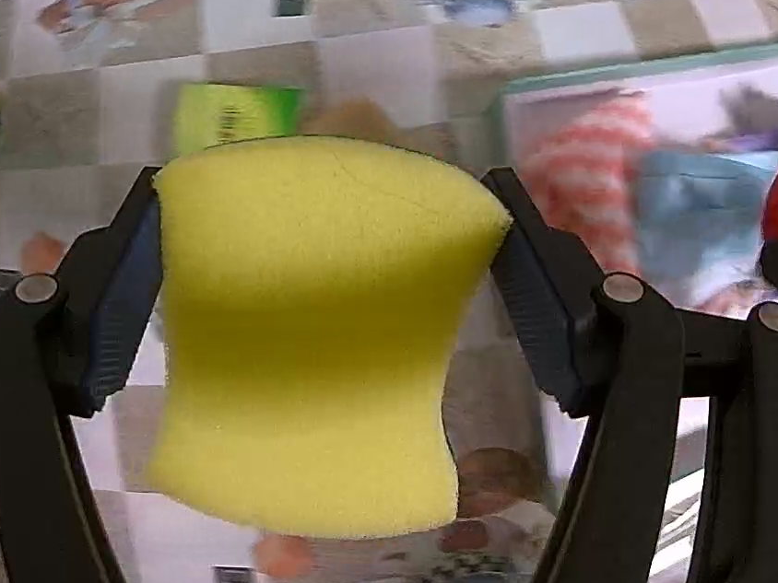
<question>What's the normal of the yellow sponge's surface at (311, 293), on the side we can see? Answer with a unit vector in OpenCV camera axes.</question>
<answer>(0.09, 0.28, -0.96)</answer>
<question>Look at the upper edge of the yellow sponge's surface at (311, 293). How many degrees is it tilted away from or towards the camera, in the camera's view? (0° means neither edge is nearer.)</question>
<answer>17° towards the camera</answer>
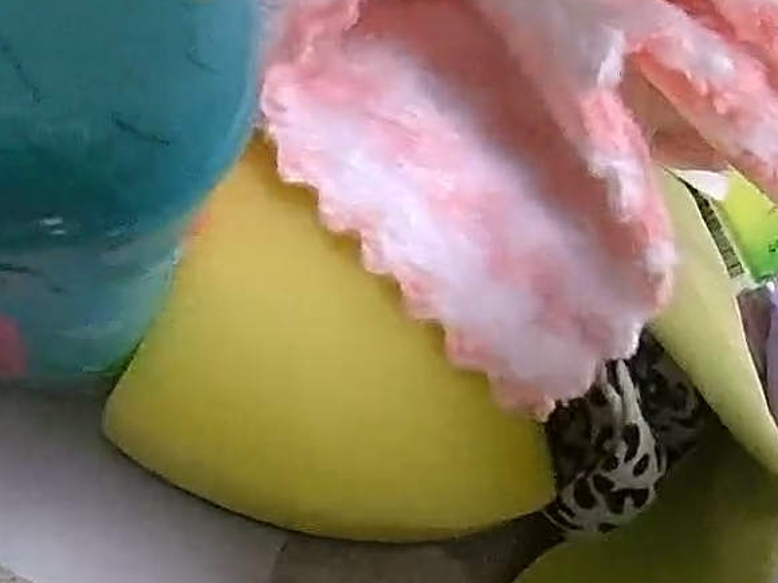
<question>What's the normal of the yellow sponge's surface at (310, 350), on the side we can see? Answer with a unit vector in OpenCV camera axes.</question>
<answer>(0.32, -0.38, -0.87)</answer>
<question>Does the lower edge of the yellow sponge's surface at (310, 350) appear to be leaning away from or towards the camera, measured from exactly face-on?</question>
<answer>towards the camera</answer>
